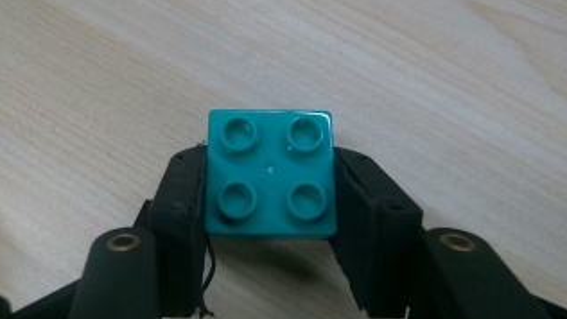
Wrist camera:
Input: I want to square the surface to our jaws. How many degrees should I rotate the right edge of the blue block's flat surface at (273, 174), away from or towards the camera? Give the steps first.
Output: Normal (right, down, forward): (0.12, -0.24, -0.96)
Line between the fingertips: (0.99, 0.00, 0.13)
Result: 0°
